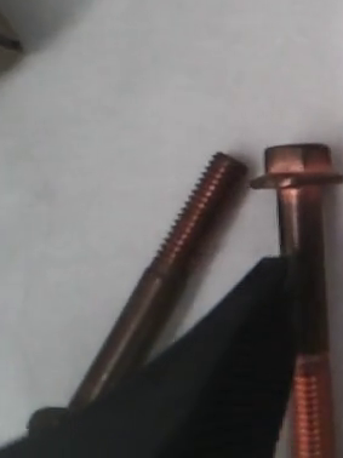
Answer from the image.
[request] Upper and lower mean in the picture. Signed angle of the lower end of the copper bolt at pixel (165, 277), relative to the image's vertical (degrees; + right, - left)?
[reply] -29
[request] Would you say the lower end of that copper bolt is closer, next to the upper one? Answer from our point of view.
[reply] No.
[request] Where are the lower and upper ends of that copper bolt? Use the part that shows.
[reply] (86, 417) and (231, 158)
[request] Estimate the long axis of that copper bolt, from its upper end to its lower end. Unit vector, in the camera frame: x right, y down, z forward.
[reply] [-0.46, 0.89, 0.09]
